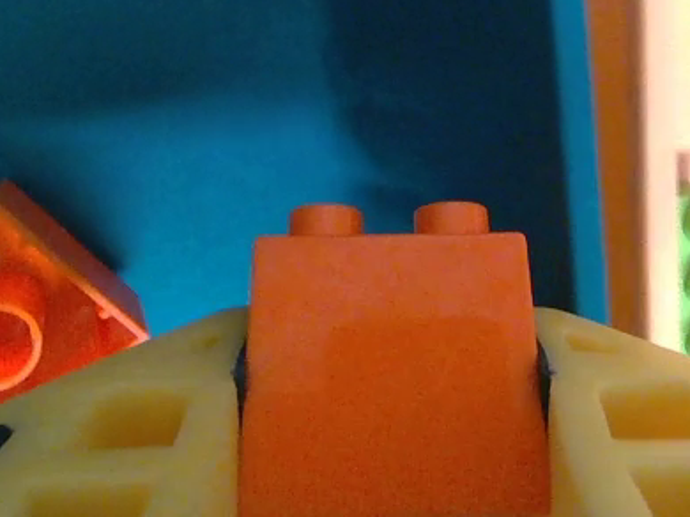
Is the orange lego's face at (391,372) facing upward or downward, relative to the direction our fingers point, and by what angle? Up by 45°.
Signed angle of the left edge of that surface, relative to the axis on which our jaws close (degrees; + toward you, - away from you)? 6
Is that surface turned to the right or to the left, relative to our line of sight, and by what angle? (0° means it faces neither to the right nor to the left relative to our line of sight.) Right by 6°.
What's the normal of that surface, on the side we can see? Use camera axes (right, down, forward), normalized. (0.04, -0.10, -0.99)
